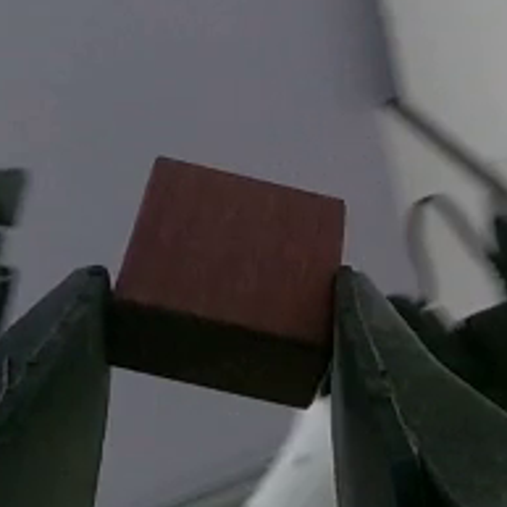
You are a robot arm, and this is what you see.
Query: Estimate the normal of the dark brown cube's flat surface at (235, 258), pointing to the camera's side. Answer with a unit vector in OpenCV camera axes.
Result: (0.14, -0.56, -0.82)
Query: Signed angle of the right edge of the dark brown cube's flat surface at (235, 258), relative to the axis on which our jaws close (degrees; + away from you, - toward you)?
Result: 9
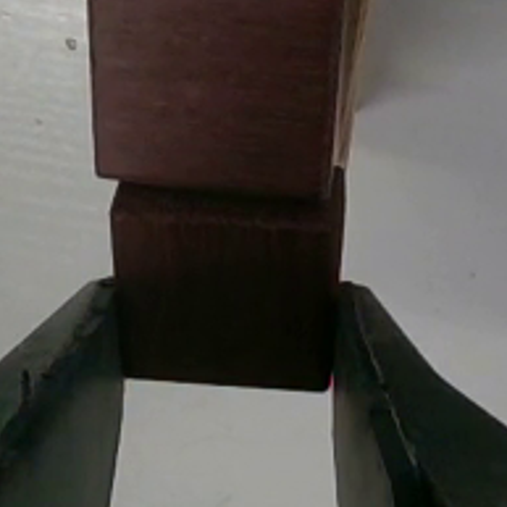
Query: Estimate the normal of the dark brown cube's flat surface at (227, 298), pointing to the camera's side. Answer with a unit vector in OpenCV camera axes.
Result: (-0.10, 0.59, -0.80)
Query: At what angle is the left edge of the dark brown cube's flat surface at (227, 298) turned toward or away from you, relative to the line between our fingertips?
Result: 5 degrees away
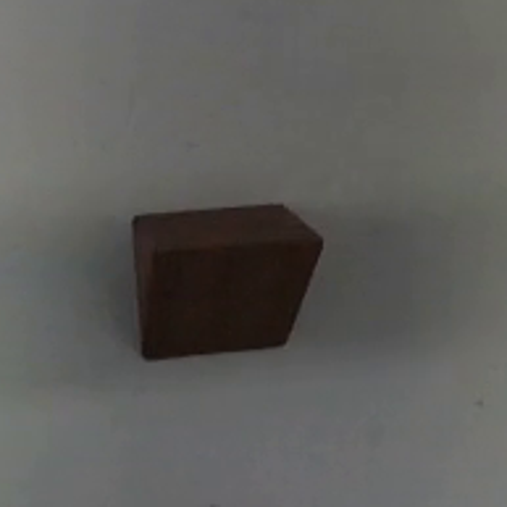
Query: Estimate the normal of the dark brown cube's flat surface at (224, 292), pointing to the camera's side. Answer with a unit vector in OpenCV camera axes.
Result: (0.18, 0.82, -0.55)
